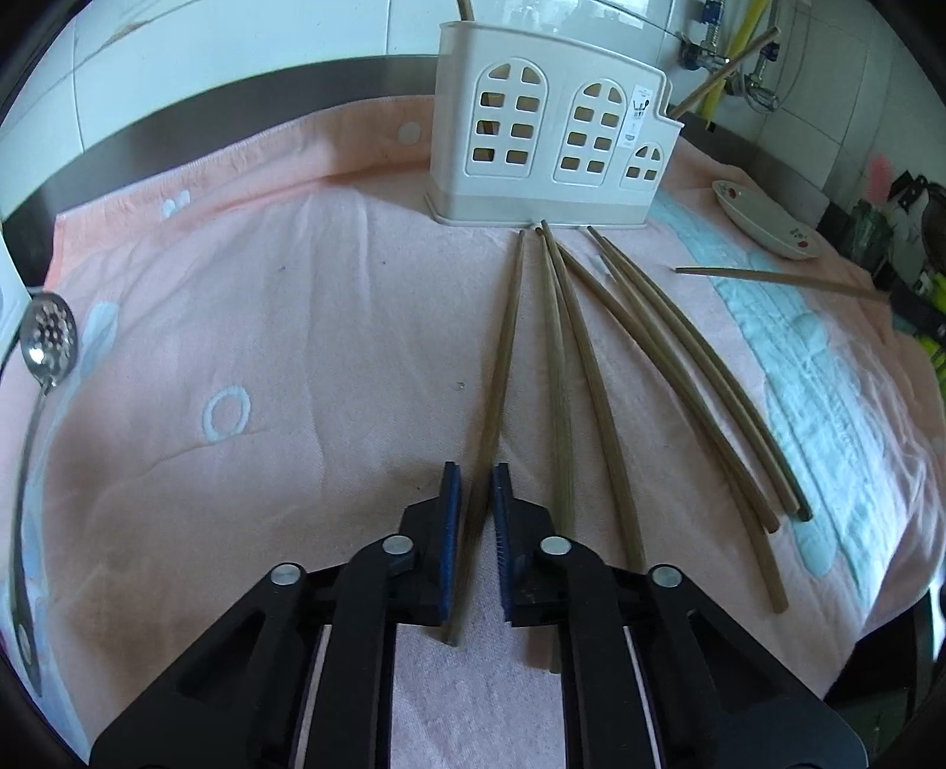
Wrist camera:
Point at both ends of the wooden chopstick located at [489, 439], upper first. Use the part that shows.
[523, 230] and [450, 645]
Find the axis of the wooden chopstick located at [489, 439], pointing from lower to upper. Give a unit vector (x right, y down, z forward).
(0.18, -0.79, 0.59)
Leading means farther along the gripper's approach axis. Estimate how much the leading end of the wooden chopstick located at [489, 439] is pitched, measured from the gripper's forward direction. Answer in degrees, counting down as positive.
-38
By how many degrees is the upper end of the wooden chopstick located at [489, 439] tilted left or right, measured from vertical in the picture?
10° right
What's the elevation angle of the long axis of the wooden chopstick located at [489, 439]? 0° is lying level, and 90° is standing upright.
1°
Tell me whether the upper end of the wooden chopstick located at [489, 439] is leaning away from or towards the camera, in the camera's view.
Away
